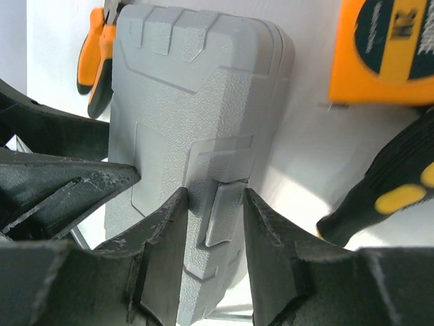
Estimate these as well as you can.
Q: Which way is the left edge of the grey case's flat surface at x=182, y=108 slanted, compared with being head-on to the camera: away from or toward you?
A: away from me
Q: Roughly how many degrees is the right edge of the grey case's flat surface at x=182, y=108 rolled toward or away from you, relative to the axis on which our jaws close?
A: toward me by 40 degrees
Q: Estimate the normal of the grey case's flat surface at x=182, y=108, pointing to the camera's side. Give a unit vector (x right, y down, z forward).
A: x=-0.64, y=0.20, z=-0.74
